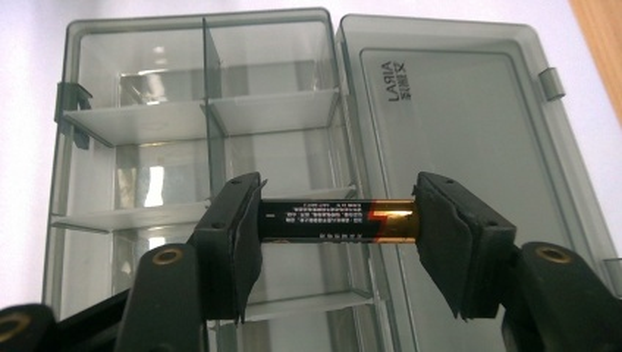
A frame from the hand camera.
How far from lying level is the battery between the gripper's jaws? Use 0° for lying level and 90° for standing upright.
6 degrees
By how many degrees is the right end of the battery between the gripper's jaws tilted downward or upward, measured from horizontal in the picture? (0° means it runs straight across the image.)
0 degrees
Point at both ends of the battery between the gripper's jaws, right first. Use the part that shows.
(419, 222) and (259, 221)
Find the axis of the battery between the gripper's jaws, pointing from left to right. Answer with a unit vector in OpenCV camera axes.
(1.00, 0.00, -0.05)
